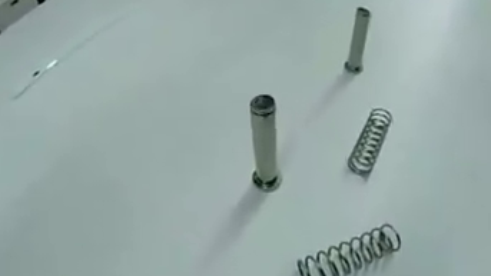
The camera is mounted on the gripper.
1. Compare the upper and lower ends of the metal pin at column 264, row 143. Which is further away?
Lower.
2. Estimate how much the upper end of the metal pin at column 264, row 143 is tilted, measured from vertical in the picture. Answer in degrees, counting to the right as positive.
-3
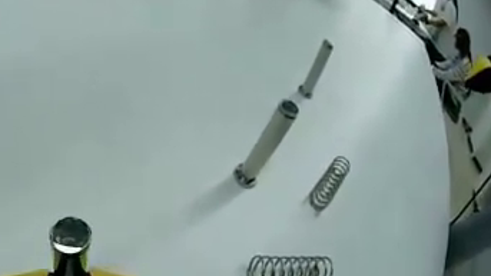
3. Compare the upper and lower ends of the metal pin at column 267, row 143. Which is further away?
Lower.
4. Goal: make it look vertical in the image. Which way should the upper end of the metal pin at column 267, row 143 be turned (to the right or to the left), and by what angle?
Turn it 33° left.
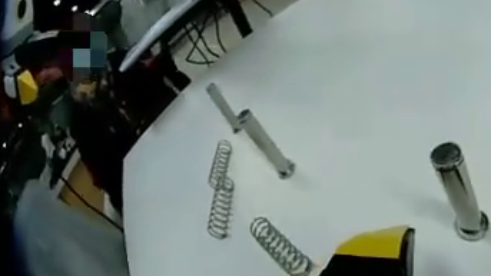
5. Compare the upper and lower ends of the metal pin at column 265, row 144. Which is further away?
Lower.
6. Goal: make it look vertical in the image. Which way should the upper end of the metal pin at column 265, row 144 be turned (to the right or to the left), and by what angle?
Turn it 39° right.
